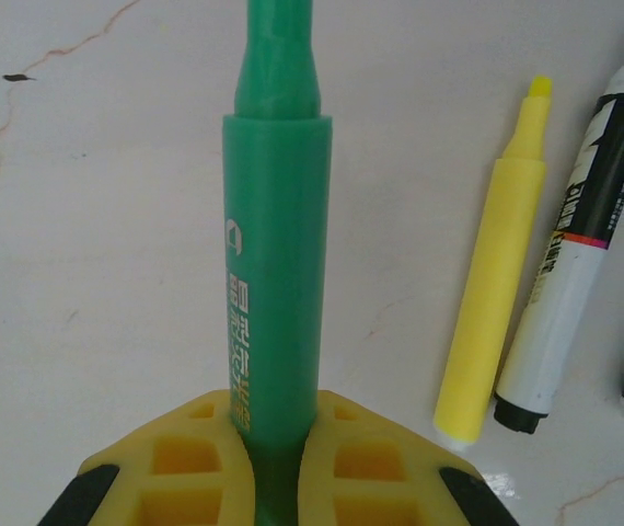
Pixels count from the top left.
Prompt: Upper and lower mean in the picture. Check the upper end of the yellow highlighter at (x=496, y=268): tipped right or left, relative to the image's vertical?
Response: right

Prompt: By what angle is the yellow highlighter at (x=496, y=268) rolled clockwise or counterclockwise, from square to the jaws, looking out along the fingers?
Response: clockwise by 11 degrees

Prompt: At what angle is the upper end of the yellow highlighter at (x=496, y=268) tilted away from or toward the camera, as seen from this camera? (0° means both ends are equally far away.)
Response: toward the camera by 2 degrees

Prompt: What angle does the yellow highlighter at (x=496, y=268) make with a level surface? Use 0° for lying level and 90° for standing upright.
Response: 2 degrees

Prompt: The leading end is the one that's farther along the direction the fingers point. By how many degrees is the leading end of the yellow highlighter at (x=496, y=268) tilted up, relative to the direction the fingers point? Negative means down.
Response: 70

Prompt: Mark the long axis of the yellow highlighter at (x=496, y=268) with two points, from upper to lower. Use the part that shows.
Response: (x=543, y=77) and (x=451, y=445)

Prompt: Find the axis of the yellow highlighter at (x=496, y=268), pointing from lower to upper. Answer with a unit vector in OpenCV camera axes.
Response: (0.19, -0.98, -0.10)

